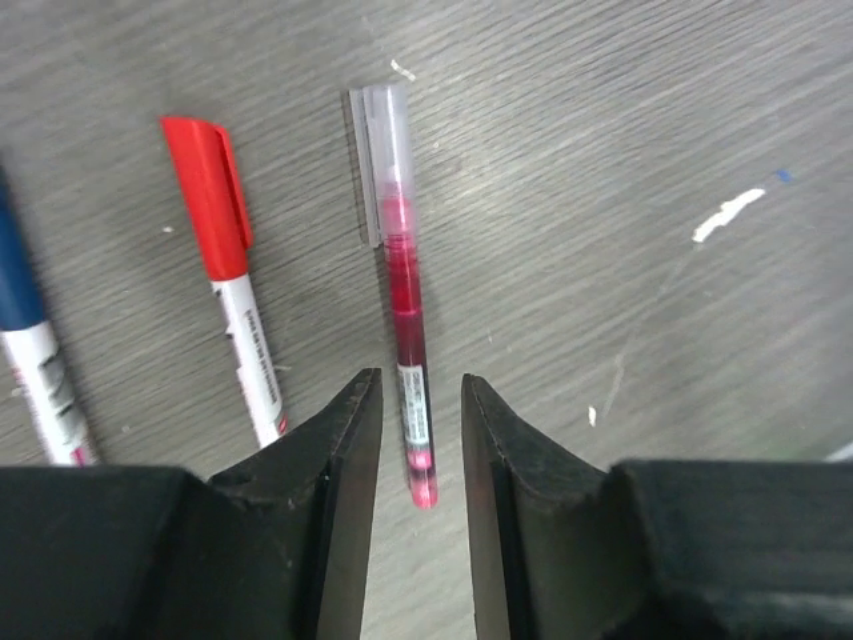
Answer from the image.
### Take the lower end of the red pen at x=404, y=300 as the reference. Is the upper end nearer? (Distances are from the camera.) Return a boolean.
true

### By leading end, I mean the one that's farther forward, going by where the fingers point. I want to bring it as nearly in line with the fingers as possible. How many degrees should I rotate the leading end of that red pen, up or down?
turn it 60° down

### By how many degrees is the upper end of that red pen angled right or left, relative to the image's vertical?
6° left

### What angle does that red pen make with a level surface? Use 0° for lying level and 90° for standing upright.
2°

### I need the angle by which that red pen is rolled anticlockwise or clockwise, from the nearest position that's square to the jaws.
6° anticlockwise

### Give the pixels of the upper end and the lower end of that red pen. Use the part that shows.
x=382, y=85 and x=427, y=508

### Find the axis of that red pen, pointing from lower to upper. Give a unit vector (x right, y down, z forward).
x=-0.09, y=-0.93, z=-0.35

